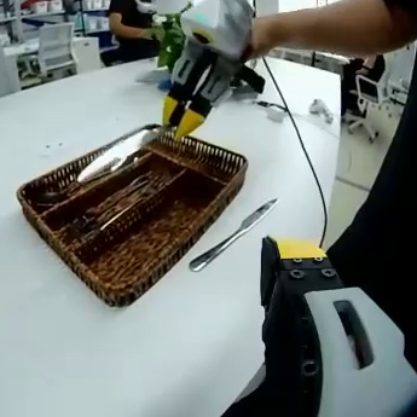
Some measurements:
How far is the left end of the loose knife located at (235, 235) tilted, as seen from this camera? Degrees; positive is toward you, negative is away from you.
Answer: 41
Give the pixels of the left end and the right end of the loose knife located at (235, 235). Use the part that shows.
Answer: (190, 270) and (276, 197)
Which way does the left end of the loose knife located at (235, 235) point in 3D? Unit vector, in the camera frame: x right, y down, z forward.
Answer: (-0.67, 0.43, -0.61)
